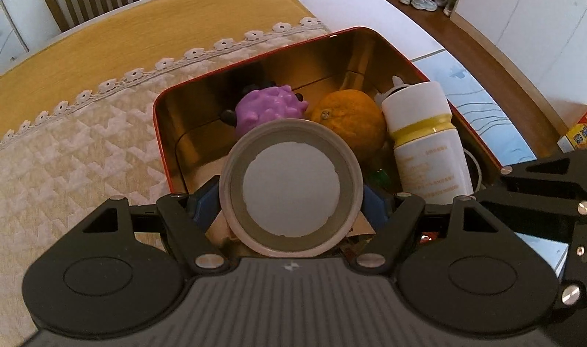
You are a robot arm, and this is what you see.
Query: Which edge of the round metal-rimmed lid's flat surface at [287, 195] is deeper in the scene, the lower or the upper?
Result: the upper edge
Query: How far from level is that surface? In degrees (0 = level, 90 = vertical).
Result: 2°
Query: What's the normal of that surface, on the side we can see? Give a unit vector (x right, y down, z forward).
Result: [0.01, -0.38, -0.93]
